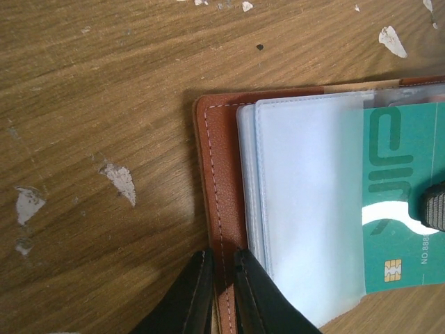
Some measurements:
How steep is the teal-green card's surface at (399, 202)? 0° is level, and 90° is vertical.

20°.

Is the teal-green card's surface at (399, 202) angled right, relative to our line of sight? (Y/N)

Y

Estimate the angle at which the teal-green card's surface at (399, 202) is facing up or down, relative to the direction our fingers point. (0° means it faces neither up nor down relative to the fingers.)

14° up.

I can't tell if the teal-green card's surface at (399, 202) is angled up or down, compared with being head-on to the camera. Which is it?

Down.

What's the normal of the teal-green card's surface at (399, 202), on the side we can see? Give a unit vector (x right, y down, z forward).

[0.12, 0.18, -0.98]

